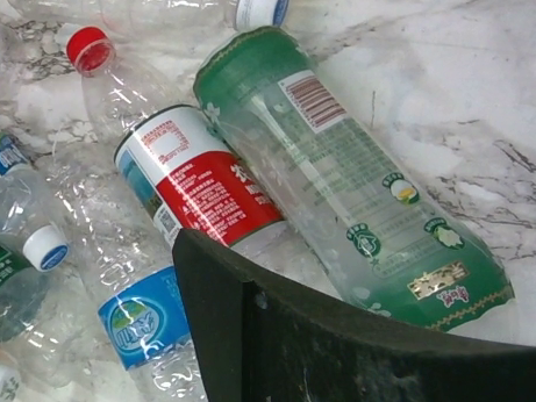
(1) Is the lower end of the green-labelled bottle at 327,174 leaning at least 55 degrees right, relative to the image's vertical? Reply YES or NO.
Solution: NO
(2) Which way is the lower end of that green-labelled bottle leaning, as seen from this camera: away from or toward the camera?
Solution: Toward.
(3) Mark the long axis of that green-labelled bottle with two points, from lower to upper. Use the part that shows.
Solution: 449,330 and 224,45
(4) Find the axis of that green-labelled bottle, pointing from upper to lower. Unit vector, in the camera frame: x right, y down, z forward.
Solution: x=0.53, y=0.82, z=-0.21
